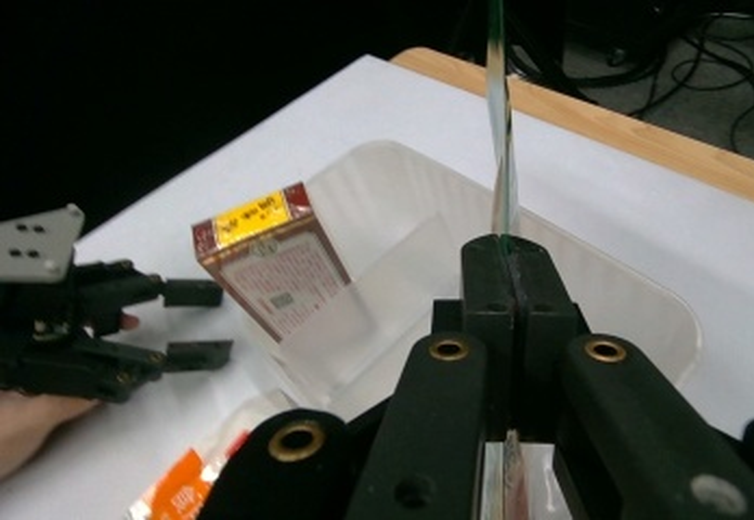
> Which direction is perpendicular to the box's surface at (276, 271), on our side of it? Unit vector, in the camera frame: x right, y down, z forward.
x=0.31, y=0.71, z=-0.63
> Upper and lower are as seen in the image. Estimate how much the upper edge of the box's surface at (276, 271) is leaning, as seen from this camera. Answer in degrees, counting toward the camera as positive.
47
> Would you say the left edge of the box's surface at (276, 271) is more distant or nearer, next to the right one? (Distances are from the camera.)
Nearer.
